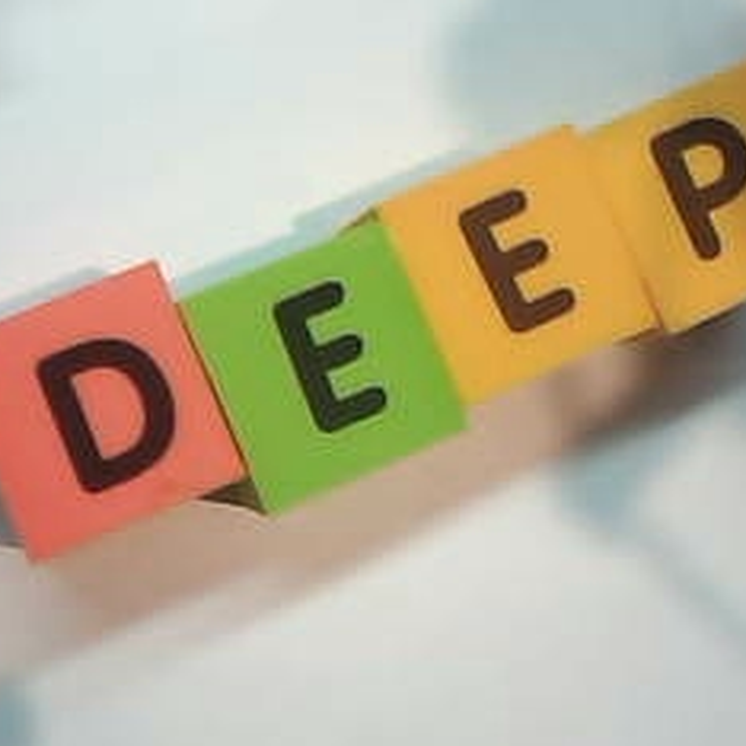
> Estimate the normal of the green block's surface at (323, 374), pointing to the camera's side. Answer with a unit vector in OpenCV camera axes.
[0.22, -0.04, -0.97]
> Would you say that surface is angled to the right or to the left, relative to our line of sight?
right
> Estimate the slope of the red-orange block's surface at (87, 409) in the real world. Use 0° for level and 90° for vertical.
1°
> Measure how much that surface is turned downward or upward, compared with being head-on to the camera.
up by 1°
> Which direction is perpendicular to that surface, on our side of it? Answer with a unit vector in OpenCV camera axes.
[0.20, -0.04, -0.98]
